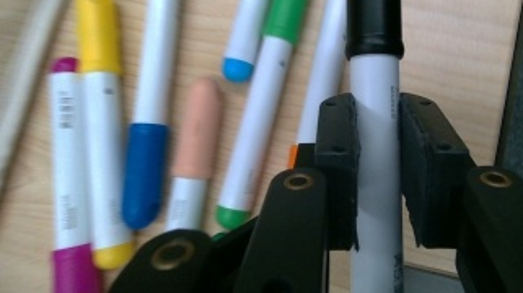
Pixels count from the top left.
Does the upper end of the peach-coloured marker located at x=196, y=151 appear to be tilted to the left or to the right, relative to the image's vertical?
To the right.

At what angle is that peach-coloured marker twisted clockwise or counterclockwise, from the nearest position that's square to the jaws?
8° clockwise.

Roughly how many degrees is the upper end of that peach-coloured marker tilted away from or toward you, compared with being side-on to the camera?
2° toward me.

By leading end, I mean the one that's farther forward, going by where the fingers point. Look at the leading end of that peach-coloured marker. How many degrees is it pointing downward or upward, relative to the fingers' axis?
62° upward.

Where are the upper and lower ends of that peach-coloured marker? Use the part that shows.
x=210, y=77 and x=181, y=230

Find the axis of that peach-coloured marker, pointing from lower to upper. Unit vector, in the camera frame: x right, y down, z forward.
x=0.14, y=-0.99, z=0.00

